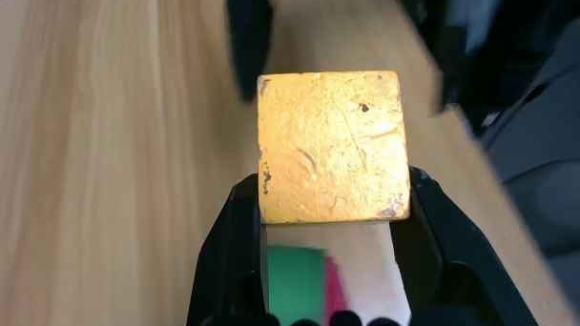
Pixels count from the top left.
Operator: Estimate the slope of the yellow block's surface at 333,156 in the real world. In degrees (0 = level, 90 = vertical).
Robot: 13°
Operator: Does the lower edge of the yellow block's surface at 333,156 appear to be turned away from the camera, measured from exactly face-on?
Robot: No
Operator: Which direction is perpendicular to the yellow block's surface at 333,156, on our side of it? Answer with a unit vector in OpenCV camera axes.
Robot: x=-0.01, y=-0.27, z=-0.96
